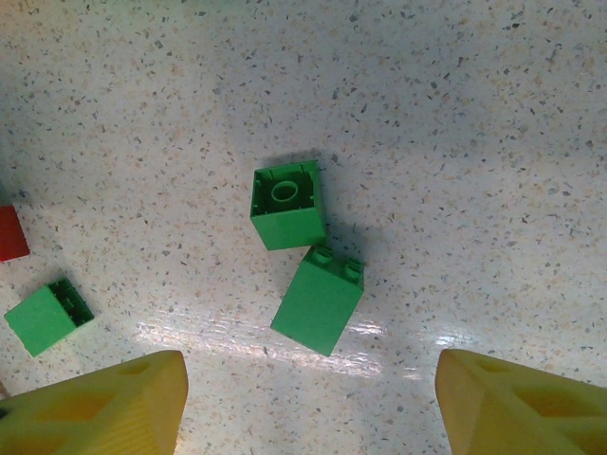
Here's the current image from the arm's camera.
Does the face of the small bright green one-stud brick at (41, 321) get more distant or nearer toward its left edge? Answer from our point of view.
more distant
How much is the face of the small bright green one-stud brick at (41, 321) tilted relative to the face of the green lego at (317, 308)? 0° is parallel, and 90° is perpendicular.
2°
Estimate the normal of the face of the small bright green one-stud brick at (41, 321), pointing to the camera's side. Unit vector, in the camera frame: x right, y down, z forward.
(-0.16, 0.14, -0.98)
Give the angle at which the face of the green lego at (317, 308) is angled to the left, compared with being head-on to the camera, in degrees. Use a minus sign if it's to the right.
6
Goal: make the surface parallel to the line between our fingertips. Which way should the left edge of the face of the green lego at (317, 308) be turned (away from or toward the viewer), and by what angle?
turn it toward the viewer by 7°
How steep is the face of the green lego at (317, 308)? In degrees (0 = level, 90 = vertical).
1°
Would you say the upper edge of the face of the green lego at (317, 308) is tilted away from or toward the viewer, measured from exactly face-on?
toward the viewer
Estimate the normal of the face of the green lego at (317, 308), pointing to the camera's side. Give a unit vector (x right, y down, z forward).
(-0.14, 0.15, -0.98)
